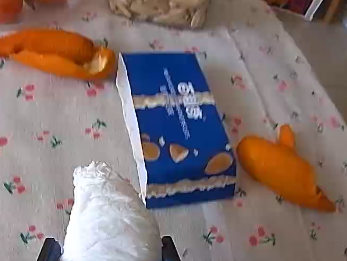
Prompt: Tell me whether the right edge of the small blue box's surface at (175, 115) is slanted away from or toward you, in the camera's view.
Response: away from me

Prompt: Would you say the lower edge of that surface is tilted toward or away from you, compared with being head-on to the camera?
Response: toward me

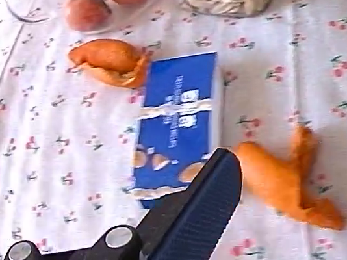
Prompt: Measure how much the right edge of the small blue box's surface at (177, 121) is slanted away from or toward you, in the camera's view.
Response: 27° toward me

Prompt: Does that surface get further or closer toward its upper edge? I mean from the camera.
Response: further

